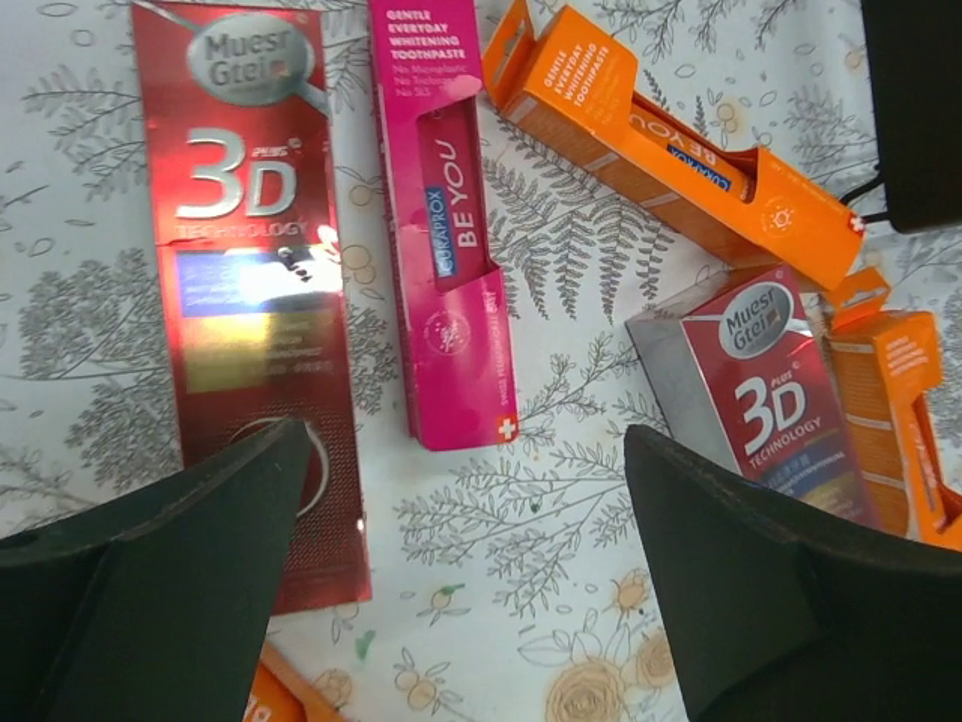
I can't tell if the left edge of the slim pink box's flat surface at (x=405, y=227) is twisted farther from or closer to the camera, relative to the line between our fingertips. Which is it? closer to the camera
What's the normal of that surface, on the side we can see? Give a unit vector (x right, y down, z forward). (0.24, 0.02, -0.97)
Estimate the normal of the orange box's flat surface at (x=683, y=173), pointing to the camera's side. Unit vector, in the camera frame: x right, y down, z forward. (0.24, 0.07, -0.97)
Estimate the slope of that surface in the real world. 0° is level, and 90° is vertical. 2°
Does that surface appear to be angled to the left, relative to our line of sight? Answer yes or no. no
